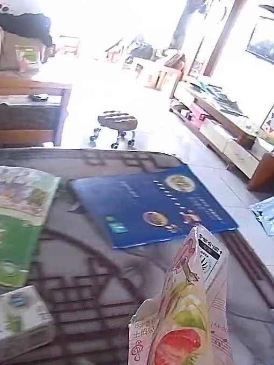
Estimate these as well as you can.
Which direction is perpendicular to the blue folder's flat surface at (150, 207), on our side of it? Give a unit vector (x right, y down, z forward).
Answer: [0.25, -0.84, -0.48]
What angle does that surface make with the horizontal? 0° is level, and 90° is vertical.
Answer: 1°.
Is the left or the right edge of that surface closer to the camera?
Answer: Left.
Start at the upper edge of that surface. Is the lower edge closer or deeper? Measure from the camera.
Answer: Closer.
